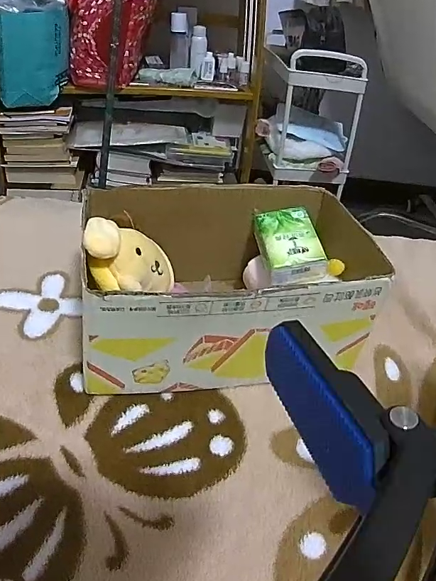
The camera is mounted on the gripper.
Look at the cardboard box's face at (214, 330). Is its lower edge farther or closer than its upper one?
farther
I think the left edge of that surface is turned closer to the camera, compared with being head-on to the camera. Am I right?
yes
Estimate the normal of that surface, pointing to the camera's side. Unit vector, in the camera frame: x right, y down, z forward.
x=0.24, y=0.68, z=-0.70
